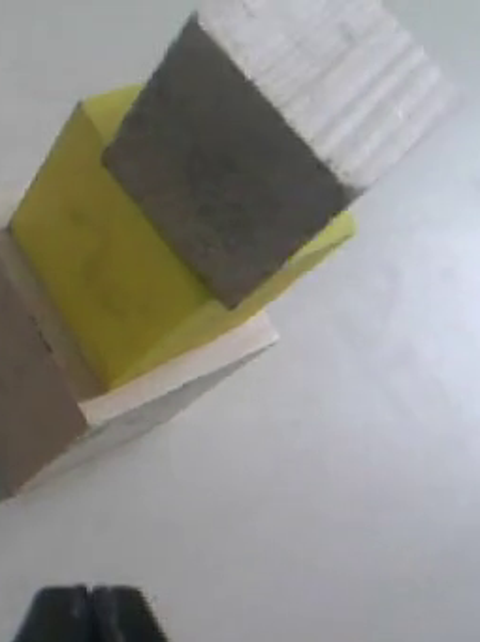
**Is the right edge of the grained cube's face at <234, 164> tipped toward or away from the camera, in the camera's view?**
Toward

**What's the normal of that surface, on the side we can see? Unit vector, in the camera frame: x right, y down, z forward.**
x=-0.61, y=0.35, z=-0.71

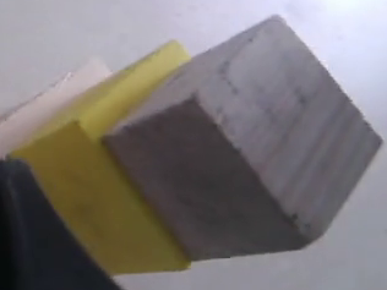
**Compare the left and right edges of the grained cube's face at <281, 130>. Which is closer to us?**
Left

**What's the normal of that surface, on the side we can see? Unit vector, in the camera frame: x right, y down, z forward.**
x=0.62, y=-0.22, z=-0.75

